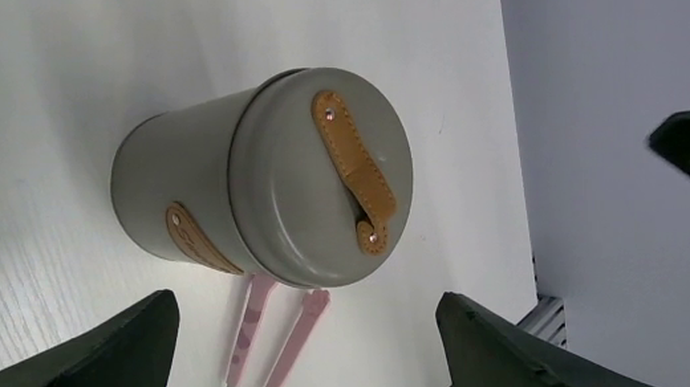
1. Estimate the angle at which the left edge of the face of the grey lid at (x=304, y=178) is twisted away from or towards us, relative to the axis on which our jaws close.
31 deg towards
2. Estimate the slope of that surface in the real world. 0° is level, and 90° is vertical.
12 deg
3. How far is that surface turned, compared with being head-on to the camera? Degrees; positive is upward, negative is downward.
3
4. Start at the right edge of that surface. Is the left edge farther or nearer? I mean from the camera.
nearer
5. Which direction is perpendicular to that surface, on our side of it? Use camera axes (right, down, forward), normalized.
[0.56, -0.02, -0.83]
